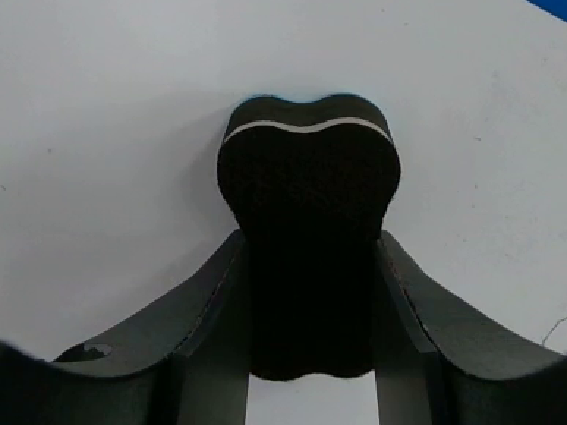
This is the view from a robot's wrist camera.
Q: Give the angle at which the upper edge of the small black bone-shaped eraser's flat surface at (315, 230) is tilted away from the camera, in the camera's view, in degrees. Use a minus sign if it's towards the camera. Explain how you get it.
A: Normal (right, down, forward): [0.04, 0.53, -0.85]
Result: -34
